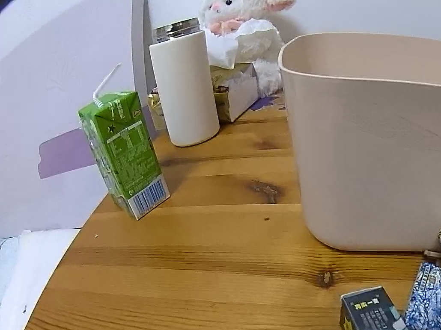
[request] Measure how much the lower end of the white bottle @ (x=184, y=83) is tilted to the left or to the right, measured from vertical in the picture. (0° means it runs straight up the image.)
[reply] right by 11 degrees
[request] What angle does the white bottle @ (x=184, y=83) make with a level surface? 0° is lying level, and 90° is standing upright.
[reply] 87 degrees
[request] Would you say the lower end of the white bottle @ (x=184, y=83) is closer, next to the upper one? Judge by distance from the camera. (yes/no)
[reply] no
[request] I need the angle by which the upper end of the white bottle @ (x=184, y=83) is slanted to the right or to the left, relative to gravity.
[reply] 0 degrees
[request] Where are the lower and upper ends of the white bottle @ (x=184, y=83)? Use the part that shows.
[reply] (x=198, y=144) and (x=174, y=23)
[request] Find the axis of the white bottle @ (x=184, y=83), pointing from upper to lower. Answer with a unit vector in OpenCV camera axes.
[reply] x=0.22, y=0.84, z=0.50
